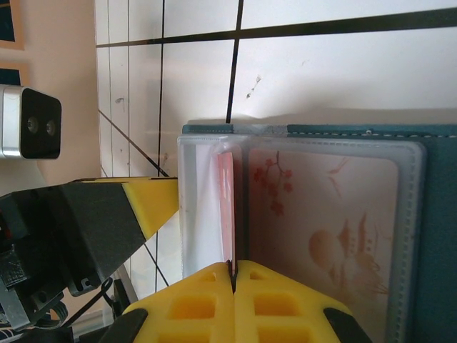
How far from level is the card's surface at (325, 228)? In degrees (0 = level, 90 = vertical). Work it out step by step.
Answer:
Normal (right, down, forward): [-0.80, 0.07, -0.59]
Up: [-0.84, 0.09, -0.53]
Result: 4°
